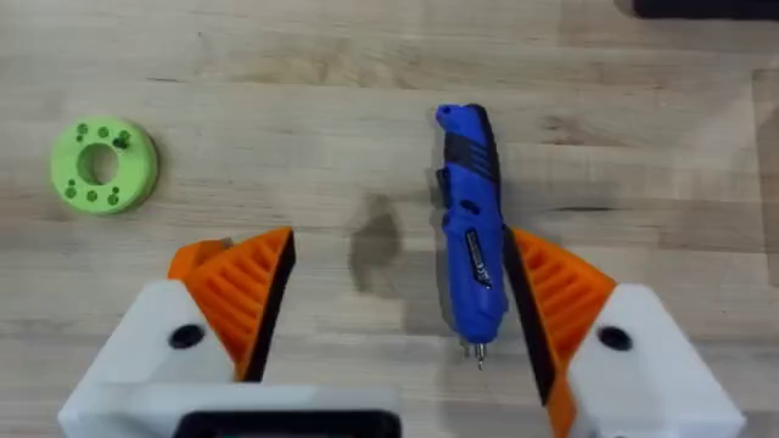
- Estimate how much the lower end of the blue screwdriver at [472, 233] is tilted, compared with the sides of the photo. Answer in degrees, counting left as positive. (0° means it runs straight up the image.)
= -3
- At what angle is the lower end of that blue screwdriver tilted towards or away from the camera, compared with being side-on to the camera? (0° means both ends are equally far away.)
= 1 degree towards
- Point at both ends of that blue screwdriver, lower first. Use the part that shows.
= [479, 369] and [466, 102]
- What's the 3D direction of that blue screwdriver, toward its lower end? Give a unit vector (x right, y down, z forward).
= x=0.04, y=1.00, z=-0.05
